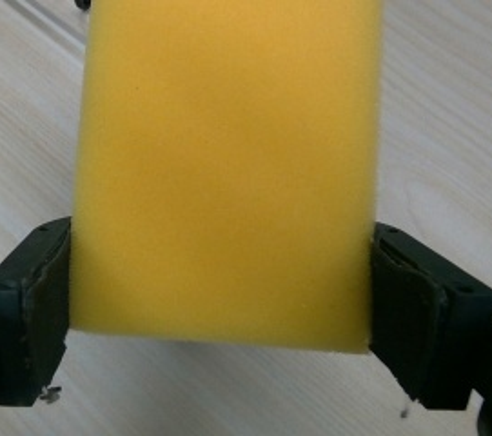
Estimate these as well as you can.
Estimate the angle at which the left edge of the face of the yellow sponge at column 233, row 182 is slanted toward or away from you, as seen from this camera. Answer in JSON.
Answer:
{"direction": "toward", "degrees": 5}
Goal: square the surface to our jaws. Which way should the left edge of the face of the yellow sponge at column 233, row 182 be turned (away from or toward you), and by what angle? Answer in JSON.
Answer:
{"turn": "toward", "degrees": 3}
